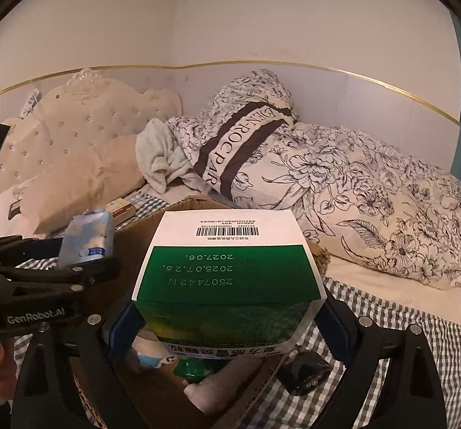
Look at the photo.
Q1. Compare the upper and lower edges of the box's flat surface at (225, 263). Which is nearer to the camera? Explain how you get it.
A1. Normal (right, down, forward): [-0.01, -0.78, -0.63]
Result: lower

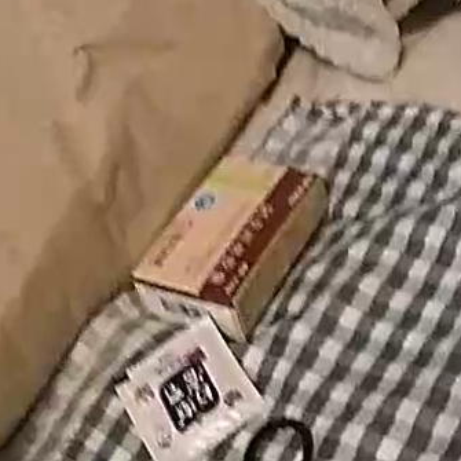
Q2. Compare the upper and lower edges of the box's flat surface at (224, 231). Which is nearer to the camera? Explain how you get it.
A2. Normal (right, down, forward): [-0.28, -0.74, -0.61]
Result: lower

